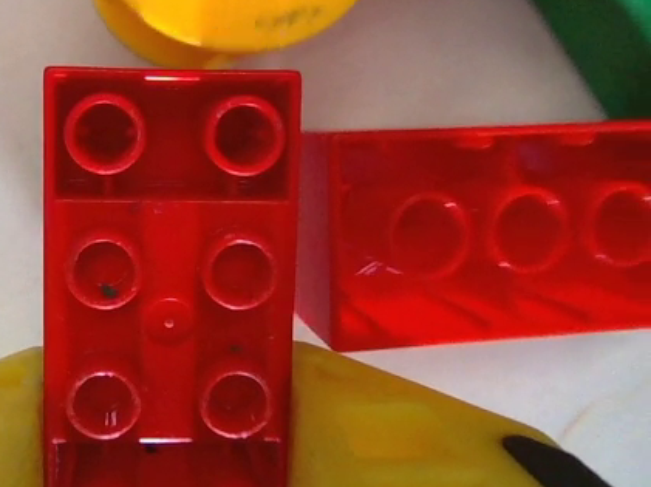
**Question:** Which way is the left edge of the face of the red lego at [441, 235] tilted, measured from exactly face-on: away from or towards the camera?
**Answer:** Towards.

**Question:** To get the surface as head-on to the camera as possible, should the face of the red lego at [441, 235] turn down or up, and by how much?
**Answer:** Turn it up by 8°.

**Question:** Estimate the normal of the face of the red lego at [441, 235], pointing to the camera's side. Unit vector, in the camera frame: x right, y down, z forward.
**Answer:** x=0.37, y=0.13, z=-0.92

